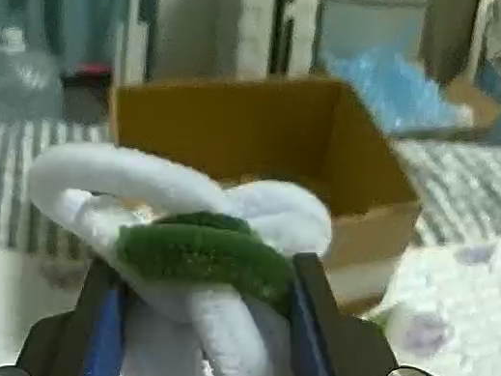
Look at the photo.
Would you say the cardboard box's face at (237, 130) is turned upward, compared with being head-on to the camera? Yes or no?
no
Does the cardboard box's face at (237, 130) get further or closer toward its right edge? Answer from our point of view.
further
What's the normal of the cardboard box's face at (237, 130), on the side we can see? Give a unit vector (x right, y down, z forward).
(0.24, 0.61, -0.75)
